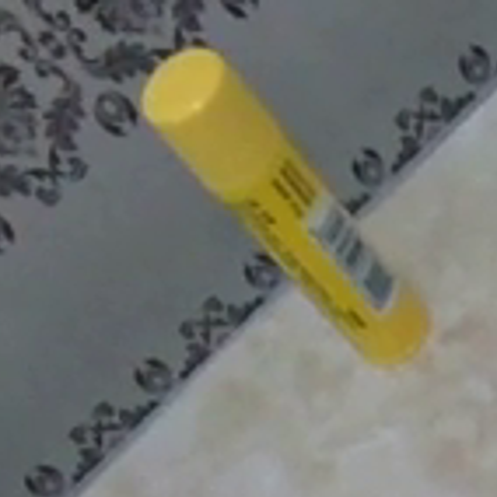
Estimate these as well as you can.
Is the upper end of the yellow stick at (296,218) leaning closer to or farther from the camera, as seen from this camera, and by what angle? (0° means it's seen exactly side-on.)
closer to the camera by 34°
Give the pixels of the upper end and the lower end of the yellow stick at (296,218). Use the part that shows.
(163,61) and (414,356)
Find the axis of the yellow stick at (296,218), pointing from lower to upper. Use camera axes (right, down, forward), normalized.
[-0.57, -0.62, -0.54]
